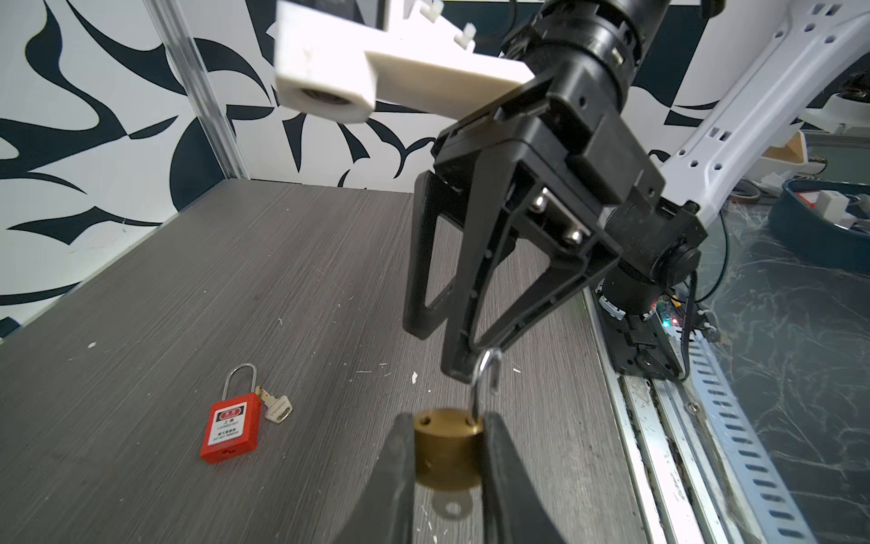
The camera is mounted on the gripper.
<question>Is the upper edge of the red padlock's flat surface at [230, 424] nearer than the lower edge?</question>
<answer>No</answer>
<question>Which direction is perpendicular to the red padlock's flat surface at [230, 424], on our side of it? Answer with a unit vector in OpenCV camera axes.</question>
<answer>(0.00, -0.74, -0.68)</answer>
